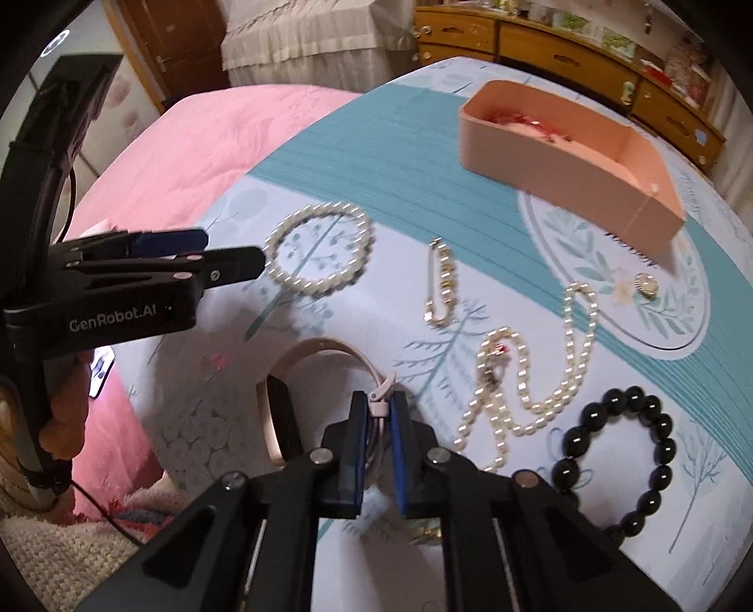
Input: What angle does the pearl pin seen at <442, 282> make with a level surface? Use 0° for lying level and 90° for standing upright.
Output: 1°
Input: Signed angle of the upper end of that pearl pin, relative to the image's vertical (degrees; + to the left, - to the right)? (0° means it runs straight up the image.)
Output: 1
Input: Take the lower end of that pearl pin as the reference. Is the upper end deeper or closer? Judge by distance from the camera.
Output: Deeper
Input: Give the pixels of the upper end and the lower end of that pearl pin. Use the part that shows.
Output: <441, 237> and <442, 327>
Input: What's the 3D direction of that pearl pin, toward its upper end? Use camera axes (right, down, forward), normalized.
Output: x=0.10, y=-0.90, z=0.43
